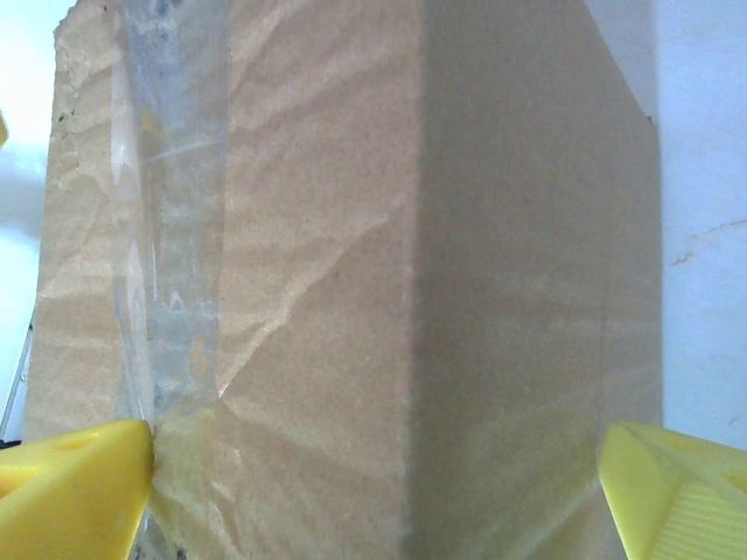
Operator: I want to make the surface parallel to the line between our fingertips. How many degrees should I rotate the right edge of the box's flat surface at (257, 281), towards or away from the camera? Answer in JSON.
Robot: {"turn": "away", "degrees": 35}
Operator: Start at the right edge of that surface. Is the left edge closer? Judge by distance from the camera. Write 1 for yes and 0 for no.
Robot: 0
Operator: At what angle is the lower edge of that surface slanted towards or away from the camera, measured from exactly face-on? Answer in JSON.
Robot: {"direction": "towards", "degrees": 6}
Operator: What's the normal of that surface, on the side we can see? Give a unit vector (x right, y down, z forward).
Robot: [-0.58, -0.08, -0.81]
